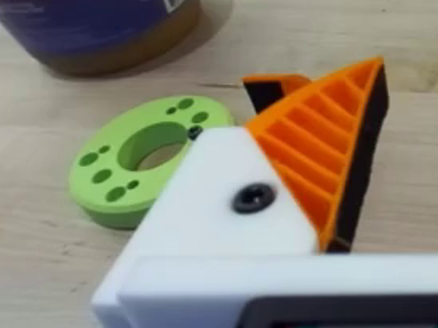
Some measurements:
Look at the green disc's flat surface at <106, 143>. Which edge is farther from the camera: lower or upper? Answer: Upper
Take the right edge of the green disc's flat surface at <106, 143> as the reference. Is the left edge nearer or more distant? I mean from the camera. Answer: More distant
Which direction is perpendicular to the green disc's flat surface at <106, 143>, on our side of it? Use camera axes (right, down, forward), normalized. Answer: [-0.34, -0.64, -0.69]
